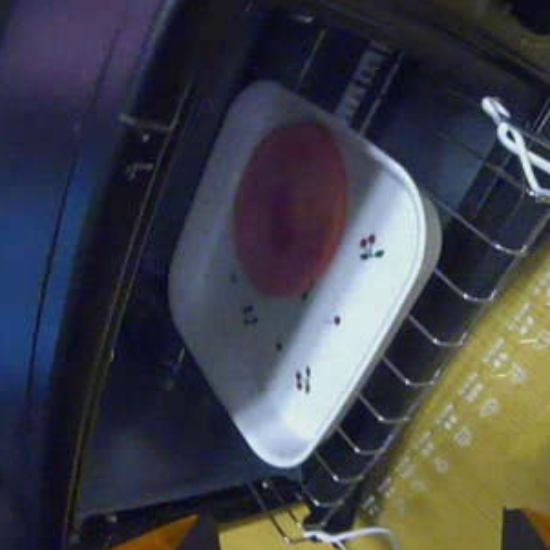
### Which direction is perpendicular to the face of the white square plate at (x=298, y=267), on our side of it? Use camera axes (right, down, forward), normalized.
x=-0.79, y=-0.05, z=-0.62

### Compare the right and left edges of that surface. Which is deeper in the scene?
the left edge

